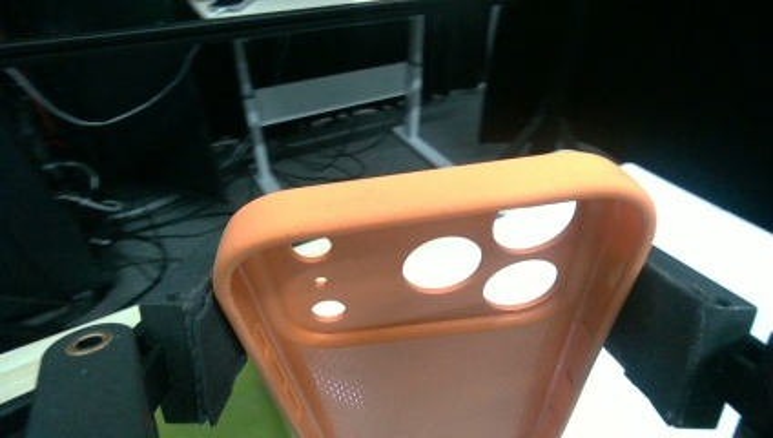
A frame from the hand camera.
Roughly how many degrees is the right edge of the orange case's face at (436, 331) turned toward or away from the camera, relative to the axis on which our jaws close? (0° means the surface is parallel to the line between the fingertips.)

Away by 3°

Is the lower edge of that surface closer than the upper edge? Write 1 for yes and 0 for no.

0

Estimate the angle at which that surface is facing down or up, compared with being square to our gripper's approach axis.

Down by 16°

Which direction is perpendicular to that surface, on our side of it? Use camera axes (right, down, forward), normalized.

(0.05, 0.55, -0.83)

